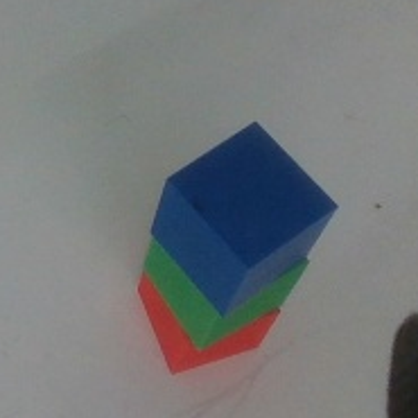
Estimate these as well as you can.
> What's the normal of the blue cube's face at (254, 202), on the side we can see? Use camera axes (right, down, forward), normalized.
(0.04, -0.37, -0.93)
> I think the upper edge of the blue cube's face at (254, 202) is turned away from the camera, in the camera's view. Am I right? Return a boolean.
true
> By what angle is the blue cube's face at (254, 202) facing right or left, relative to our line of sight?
5 degrees right
